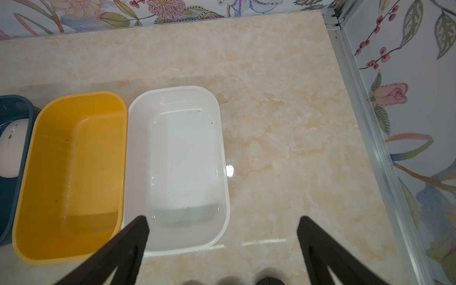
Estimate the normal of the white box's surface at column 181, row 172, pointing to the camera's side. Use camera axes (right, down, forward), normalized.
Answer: [0.03, -0.23, -0.97]
